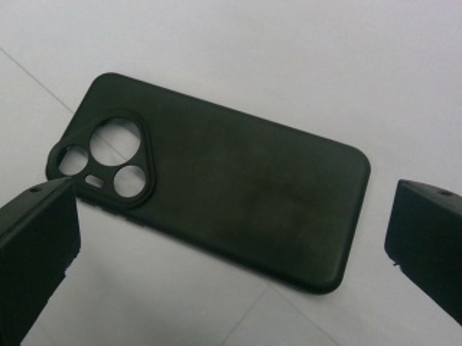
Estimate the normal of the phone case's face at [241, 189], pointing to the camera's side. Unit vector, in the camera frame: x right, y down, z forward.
(0.01, -0.29, -0.96)
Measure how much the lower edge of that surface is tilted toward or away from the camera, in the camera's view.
toward the camera by 14 degrees
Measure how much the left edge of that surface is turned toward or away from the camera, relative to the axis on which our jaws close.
away from the camera by 5 degrees
